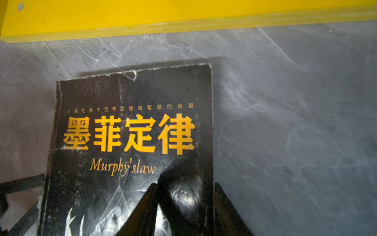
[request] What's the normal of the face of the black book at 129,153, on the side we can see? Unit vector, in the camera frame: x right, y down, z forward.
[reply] [-0.19, -0.11, -0.98]
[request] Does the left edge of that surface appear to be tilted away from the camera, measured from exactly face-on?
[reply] yes
